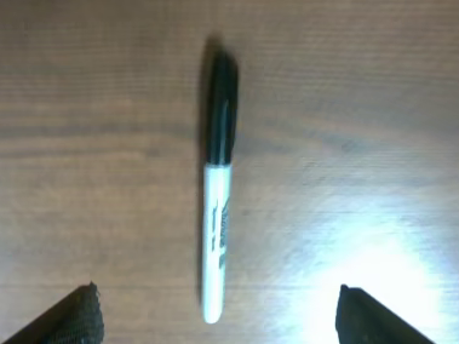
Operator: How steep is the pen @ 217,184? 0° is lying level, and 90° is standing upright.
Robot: 0 degrees.
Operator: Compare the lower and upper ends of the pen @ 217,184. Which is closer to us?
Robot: Upper.
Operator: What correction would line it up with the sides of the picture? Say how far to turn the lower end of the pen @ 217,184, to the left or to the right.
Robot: Turn it right by 3 degrees.
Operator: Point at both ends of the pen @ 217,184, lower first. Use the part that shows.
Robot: 211,322 and 223,50
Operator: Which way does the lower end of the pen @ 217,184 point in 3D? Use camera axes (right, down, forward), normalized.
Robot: (-0.05, 0.96, 0.28)
